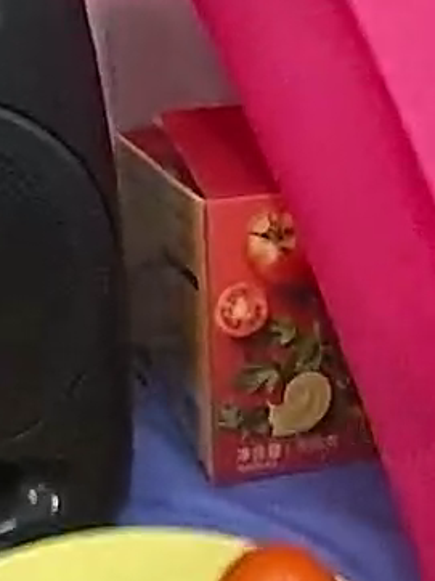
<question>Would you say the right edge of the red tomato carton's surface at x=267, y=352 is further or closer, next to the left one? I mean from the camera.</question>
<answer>Further.</answer>
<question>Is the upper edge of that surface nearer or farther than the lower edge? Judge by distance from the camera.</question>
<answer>Nearer.</answer>
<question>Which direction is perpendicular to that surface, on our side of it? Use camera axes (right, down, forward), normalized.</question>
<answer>(0.28, 0.33, -0.90)</answer>
